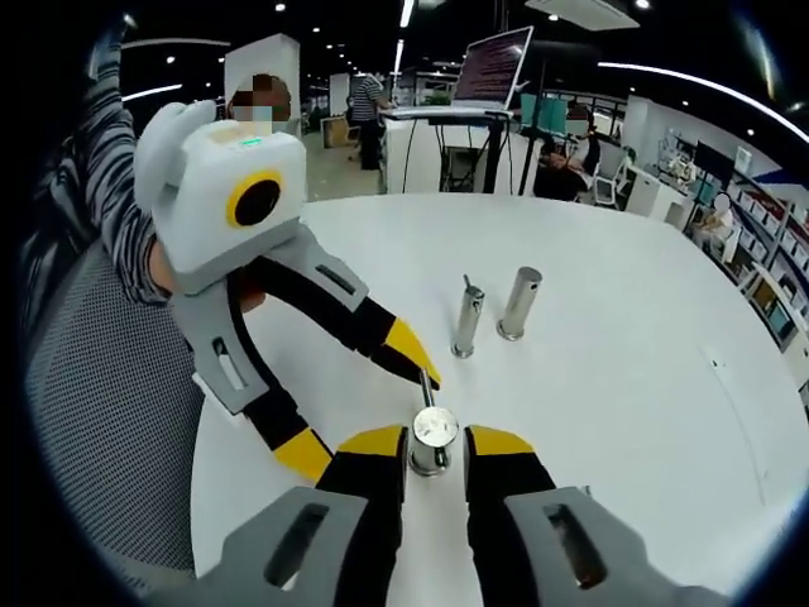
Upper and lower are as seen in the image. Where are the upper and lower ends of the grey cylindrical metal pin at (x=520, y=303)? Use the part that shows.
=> (x=531, y=267) and (x=507, y=339)
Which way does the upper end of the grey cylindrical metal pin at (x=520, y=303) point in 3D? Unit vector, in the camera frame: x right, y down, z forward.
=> x=-0.02, y=-0.75, z=-0.66
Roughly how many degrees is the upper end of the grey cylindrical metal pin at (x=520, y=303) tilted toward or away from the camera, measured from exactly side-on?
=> 38° toward
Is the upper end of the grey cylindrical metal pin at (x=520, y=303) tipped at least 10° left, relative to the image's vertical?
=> no
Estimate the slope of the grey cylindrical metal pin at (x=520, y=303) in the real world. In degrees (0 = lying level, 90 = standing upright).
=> 88°
